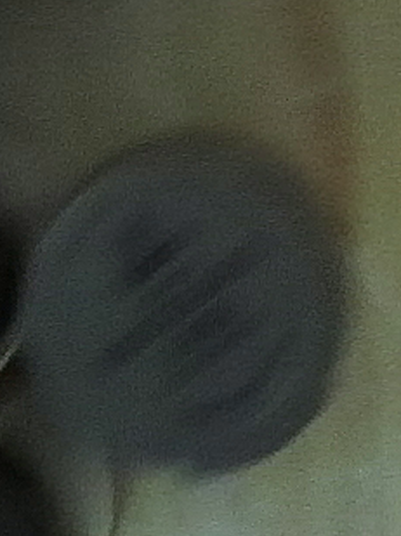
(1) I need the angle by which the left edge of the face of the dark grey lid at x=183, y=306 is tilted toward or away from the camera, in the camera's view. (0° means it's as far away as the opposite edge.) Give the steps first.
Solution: Normal (right, down, forward): [-0.04, 0.08, -1.00]
Result: 3 degrees away
